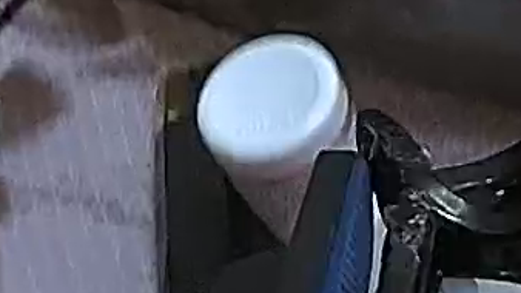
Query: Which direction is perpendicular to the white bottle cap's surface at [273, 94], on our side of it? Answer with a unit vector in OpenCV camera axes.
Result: (-0.29, -0.54, -0.79)
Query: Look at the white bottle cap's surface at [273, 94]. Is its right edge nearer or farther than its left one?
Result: nearer
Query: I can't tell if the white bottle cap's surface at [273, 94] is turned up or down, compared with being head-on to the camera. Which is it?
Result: up
